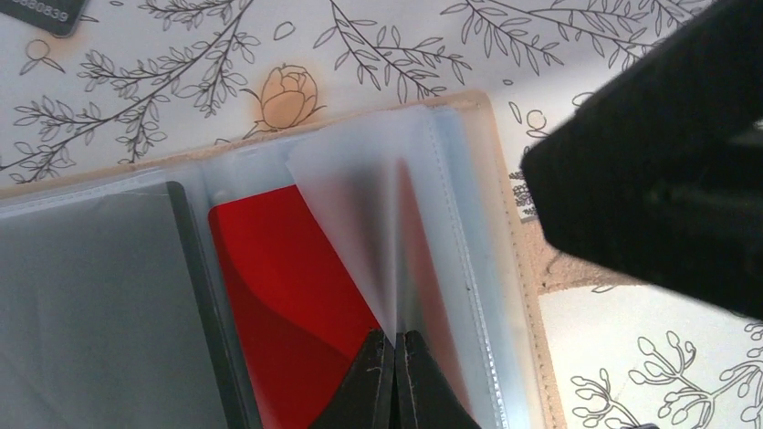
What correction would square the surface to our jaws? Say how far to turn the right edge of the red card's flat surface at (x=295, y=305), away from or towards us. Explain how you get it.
Normal (right, down, forward): x=-0.01, y=-0.01, z=-1.00
Line between the fingertips: x=1.00, y=-0.01, z=-0.04
Result: turn it 2° towards us
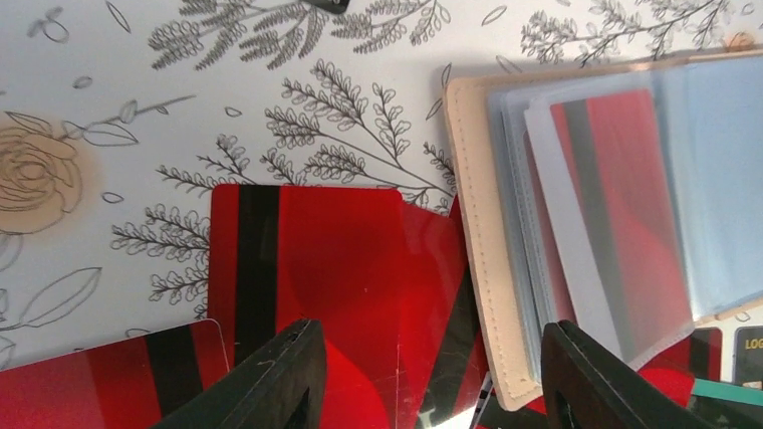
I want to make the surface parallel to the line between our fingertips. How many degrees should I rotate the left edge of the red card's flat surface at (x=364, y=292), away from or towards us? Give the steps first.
Normal (right, down, forward): x=0.19, y=0.05, z=-0.98
Line between the fingertips: x=0.99, y=-0.01, z=-0.13
Result: turn it 18° away from us
